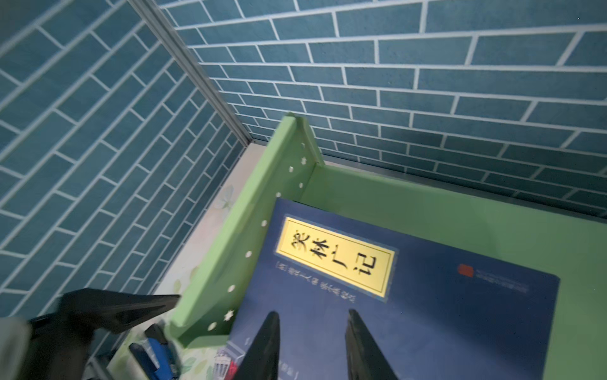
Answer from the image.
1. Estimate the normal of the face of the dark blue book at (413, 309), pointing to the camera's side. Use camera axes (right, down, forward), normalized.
[-0.44, -0.35, -0.83]
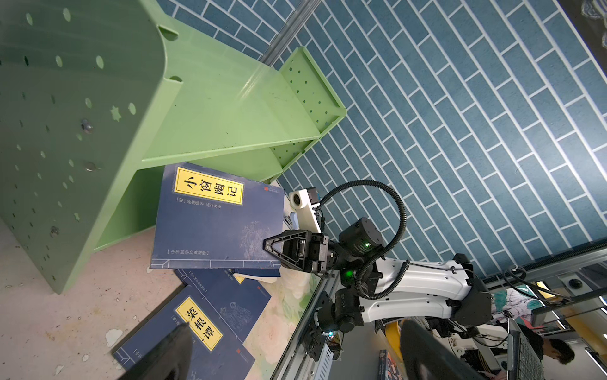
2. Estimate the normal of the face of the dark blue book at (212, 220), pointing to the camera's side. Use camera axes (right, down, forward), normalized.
[0.69, -0.18, -0.71]
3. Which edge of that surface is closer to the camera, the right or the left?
Left.
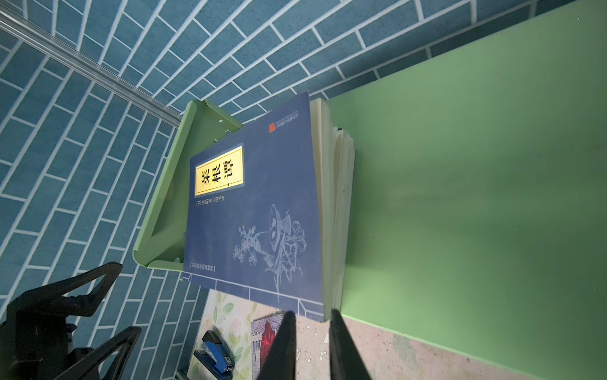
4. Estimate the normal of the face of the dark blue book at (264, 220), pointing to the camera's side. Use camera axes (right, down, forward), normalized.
[-0.64, -0.13, -0.75]
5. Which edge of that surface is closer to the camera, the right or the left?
Right.
